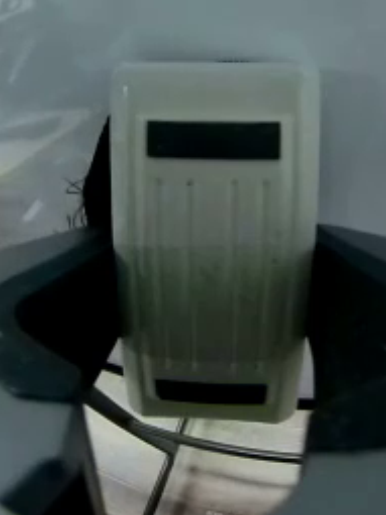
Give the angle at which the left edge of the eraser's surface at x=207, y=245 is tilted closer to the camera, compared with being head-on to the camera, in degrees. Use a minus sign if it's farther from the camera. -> -3
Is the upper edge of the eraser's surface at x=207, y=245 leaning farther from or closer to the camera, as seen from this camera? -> Closer.
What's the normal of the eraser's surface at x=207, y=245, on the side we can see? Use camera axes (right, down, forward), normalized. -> [-0.08, 0.45, -0.89]
